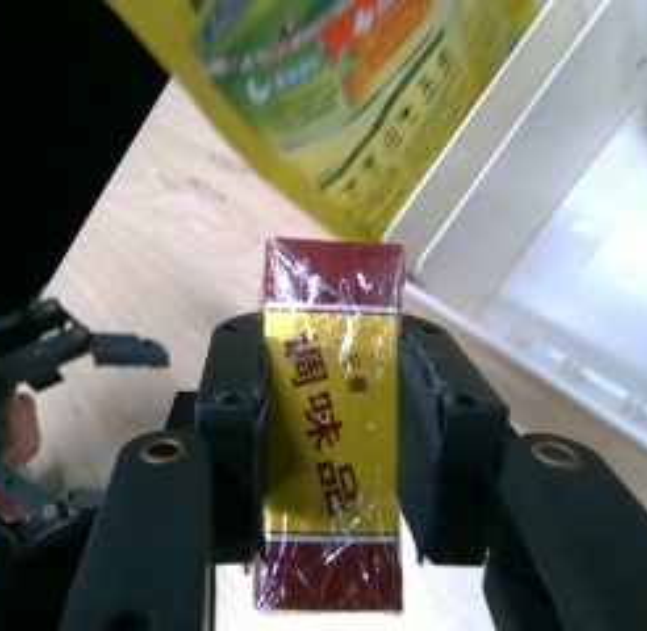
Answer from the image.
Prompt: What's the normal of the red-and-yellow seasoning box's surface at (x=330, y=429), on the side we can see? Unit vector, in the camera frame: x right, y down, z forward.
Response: x=0.08, y=-0.11, z=-0.99

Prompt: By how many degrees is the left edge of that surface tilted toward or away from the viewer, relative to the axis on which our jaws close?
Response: 1° away from the viewer

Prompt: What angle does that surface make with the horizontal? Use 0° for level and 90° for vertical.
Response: 40°

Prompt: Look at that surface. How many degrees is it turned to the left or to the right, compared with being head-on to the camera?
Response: 5° to the right

